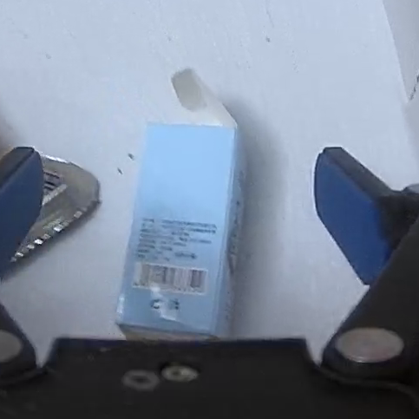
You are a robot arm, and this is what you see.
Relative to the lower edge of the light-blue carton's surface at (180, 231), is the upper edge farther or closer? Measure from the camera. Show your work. Normal (right, down, forward): x=-0.11, y=-0.29, z=-0.95
Result: Farther
